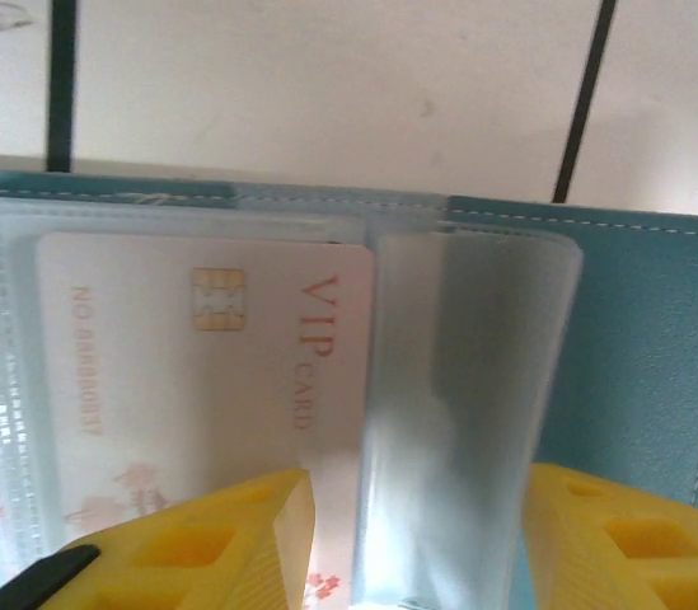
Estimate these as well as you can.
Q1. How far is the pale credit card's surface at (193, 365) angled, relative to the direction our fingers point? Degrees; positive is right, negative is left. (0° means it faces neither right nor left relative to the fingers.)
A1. 14

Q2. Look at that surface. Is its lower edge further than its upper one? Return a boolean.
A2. true

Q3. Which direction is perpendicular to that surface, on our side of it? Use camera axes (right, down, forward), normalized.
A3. x=0.12, y=0.24, z=-0.96

